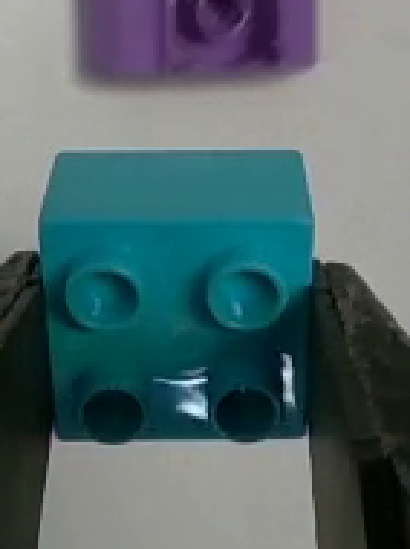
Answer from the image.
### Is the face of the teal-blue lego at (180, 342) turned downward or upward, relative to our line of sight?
Down

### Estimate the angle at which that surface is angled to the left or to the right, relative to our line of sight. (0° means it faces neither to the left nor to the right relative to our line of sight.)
Left by 1°

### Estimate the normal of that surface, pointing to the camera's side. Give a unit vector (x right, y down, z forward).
x=0.00, y=0.48, z=-0.88

